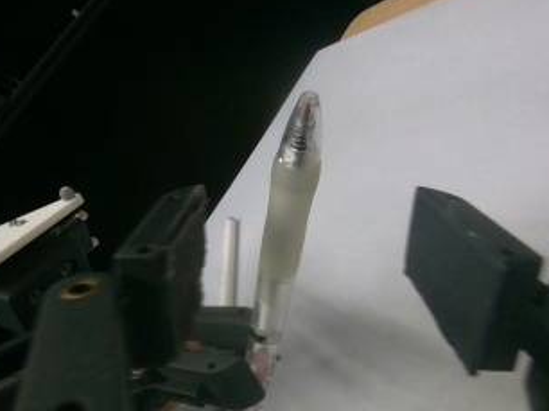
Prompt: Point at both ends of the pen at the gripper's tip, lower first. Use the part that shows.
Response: 255,382 and 312,92

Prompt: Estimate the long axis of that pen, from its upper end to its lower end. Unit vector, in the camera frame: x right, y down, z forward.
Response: x=-0.12, y=0.75, z=0.64

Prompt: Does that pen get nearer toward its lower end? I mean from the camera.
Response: No

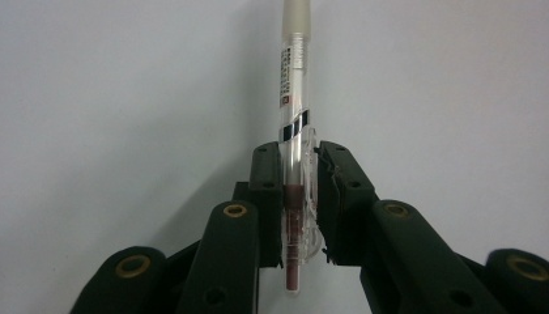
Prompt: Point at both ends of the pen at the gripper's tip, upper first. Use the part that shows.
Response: 293,0 and 301,293

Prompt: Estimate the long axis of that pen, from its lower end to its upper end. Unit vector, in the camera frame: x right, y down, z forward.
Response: x=-0.02, y=-0.99, z=0.10

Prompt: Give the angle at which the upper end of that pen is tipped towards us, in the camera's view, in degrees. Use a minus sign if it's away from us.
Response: -9

